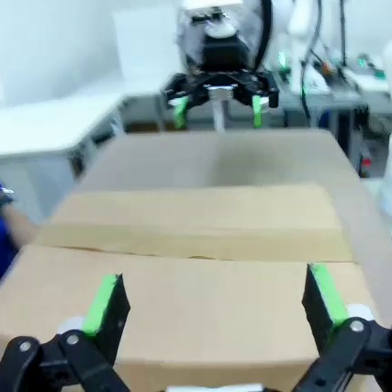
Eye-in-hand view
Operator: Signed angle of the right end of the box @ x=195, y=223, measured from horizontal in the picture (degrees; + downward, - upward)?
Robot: 0
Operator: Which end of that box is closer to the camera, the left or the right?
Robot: right
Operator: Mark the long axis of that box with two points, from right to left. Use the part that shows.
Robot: x=353, y=221 and x=38, y=219
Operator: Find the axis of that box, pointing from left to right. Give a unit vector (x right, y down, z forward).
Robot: x=0.99, y=-0.01, z=-0.16
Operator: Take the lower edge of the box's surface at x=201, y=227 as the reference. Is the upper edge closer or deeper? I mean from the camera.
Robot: deeper
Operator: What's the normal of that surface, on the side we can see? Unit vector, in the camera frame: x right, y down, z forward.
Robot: x=-0.09, y=-0.84, z=-0.53
